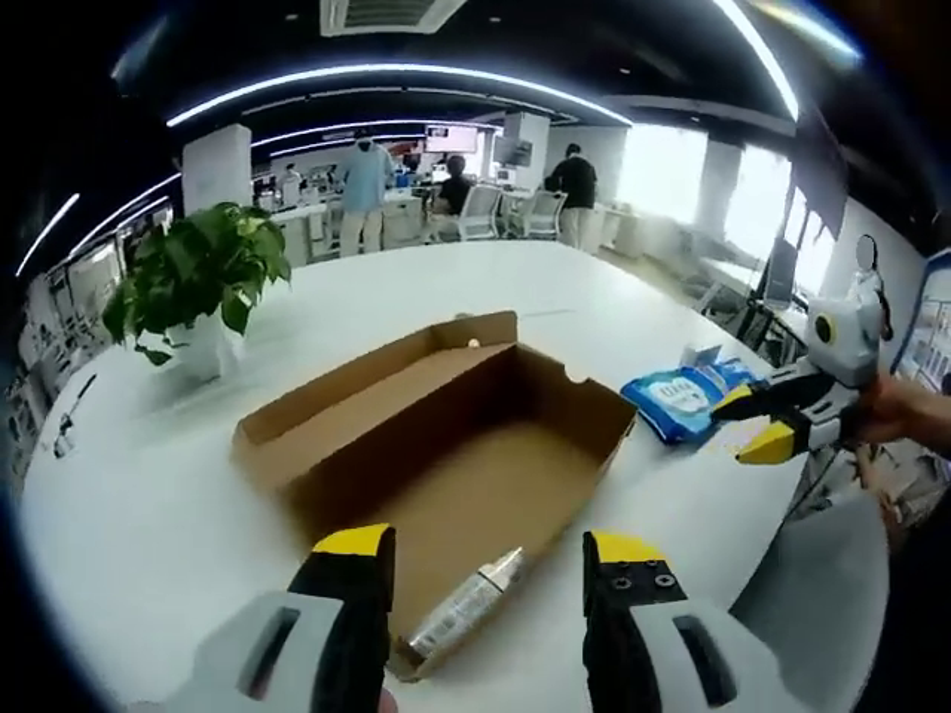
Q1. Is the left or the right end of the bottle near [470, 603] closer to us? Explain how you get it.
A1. Ends: right [523, 550]; left [414, 651]
Axis, left to right (right, down, forward): x=0.68, y=-0.33, z=0.65
Result: Left

